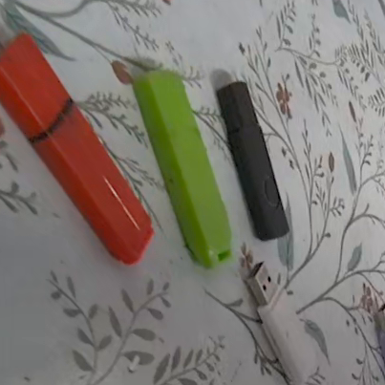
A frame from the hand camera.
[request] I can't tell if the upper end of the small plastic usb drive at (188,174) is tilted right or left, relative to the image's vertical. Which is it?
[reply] Left.
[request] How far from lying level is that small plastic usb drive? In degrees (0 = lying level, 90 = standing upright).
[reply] 0°.
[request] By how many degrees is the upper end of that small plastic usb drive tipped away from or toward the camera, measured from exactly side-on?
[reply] 0°.
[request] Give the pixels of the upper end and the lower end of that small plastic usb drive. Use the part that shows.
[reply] (153,70) and (218,264)
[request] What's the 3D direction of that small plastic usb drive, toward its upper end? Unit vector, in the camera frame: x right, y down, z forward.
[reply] x=-0.31, y=-0.95, z=-0.01
